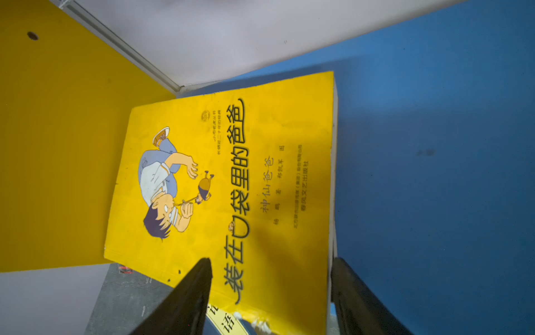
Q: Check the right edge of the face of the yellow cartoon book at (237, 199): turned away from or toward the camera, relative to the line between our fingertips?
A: toward
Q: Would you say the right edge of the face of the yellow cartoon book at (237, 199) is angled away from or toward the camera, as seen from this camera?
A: toward
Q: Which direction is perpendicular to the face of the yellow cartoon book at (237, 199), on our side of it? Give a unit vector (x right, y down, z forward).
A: x=-0.44, y=-0.17, z=-0.88
